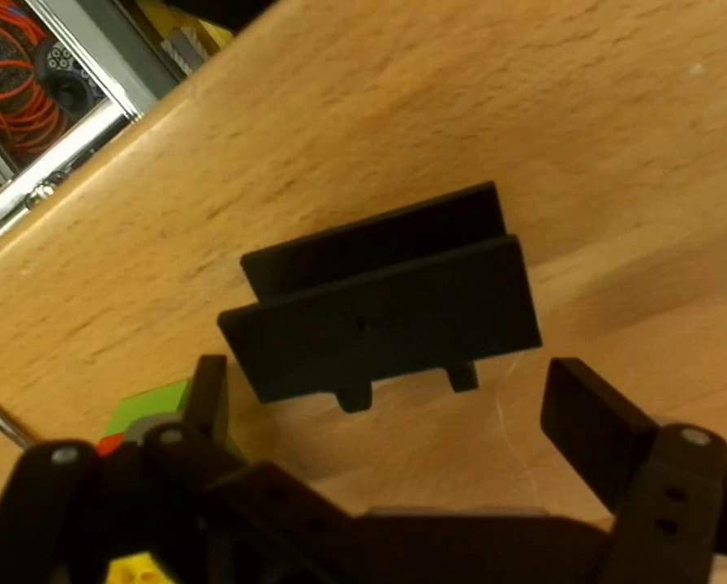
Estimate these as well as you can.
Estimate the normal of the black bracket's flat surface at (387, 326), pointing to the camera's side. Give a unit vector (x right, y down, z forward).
x=0.00, y=0.55, z=-0.84
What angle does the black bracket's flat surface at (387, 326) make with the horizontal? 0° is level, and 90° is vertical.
1°
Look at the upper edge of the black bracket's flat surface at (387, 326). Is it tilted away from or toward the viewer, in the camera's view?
toward the viewer
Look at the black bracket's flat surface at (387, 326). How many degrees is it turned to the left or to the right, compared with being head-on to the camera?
to the right by 2°
